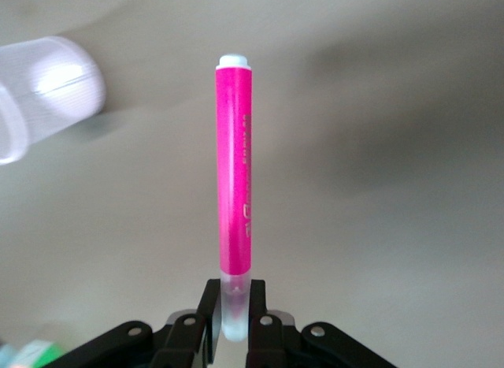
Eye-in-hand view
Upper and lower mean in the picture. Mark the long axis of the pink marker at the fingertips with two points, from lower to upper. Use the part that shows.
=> (237, 340) and (232, 55)
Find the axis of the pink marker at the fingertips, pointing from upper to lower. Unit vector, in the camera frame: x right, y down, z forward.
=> (0.00, 0.97, 0.25)
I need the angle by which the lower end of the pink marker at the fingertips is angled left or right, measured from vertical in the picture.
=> 1 degree right.
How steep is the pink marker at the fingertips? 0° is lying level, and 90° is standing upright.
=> 19 degrees.
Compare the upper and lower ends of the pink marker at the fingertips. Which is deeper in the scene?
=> Lower.
